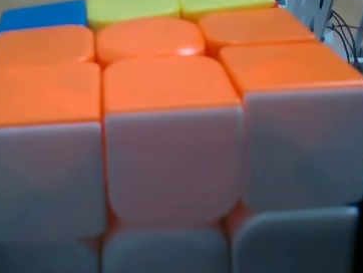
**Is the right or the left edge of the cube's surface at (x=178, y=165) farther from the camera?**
Right.

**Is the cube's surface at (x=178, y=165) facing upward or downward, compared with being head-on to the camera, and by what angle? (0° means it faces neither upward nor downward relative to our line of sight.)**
29 deg down.

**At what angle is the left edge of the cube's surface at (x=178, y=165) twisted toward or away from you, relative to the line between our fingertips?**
3 deg toward.

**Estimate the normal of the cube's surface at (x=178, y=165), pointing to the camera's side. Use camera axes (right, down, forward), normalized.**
[0.13, 0.45, -0.89]

